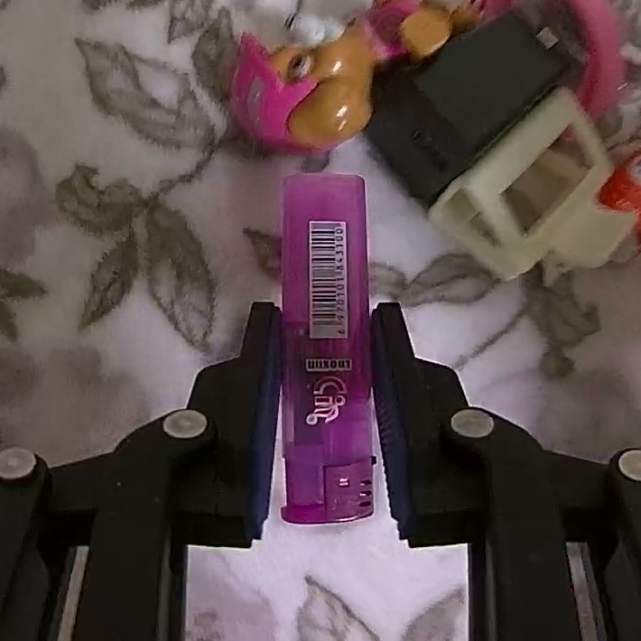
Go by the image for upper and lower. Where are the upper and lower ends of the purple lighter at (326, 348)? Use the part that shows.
(318, 173) and (334, 522)

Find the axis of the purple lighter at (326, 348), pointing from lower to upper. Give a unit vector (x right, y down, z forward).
x=-0.04, y=-1.00, z=0.05

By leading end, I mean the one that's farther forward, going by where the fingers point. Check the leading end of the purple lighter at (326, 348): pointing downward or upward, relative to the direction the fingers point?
upward

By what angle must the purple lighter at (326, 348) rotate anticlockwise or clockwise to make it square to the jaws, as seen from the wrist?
turn it clockwise by 3°

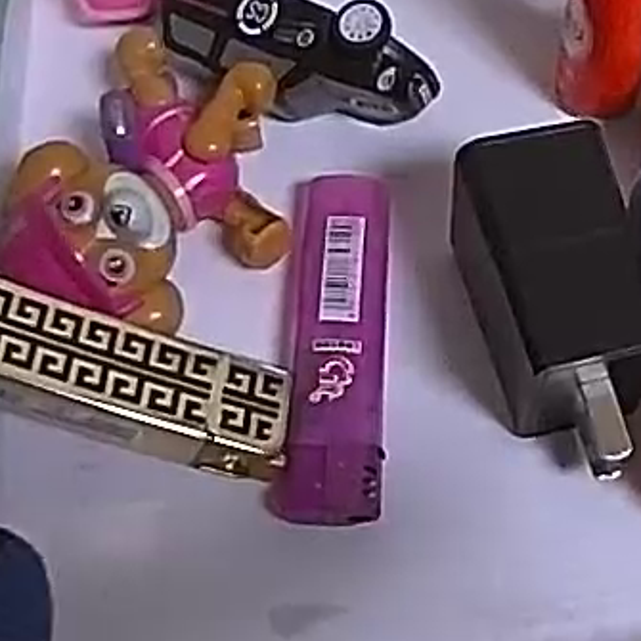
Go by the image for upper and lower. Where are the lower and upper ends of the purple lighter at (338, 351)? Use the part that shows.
(333, 527) and (345, 174)

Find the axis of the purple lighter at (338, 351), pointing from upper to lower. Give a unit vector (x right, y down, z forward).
x=-0.04, y=0.88, z=-0.47

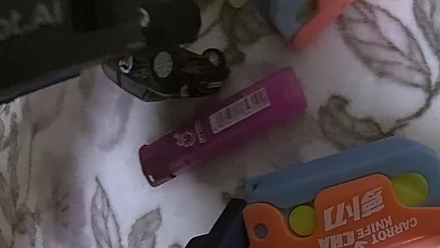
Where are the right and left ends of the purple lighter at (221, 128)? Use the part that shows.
(302, 86) and (143, 172)

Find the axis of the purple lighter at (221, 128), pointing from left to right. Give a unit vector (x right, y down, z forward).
x=0.83, y=-0.44, z=-0.34

